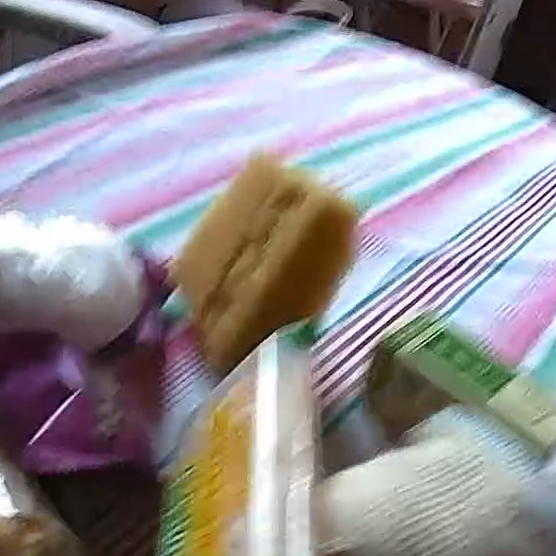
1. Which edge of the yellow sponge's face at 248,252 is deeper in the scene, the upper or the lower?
upper
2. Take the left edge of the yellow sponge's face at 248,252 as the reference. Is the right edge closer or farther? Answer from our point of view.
closer
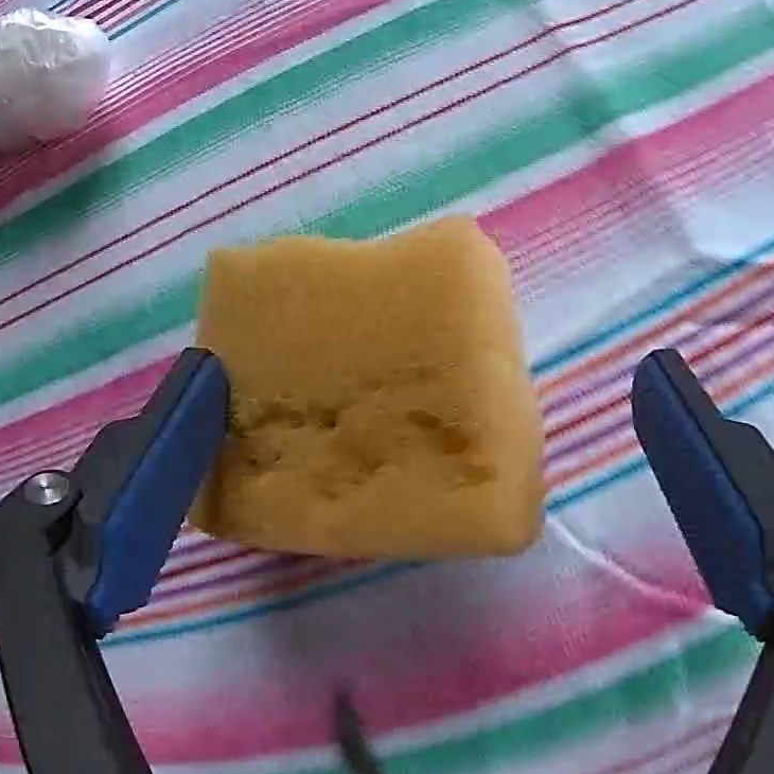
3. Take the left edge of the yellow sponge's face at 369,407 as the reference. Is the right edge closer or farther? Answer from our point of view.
closer
